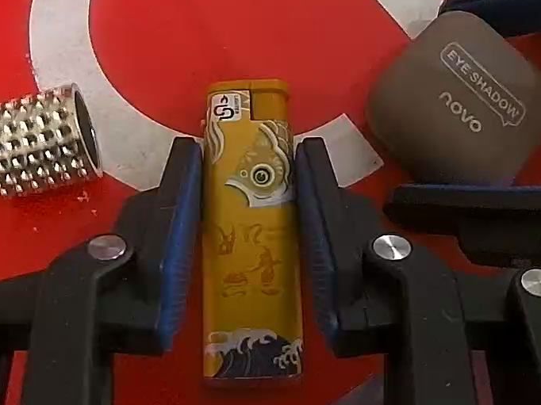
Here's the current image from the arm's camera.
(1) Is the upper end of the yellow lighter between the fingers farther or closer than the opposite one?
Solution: Farther.
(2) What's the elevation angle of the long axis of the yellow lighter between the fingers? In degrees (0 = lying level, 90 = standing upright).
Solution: 2 deg.
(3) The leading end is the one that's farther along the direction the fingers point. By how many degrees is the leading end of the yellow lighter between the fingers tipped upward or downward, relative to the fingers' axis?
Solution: Upward by 39 deg.
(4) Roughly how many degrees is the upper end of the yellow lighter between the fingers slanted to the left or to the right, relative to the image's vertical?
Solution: 0 deg.
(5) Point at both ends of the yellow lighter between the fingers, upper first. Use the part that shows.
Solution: (248, 79) and (251, 384)
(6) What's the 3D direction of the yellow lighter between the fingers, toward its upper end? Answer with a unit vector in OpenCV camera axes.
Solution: (-0.03, -0.96, 0.26)
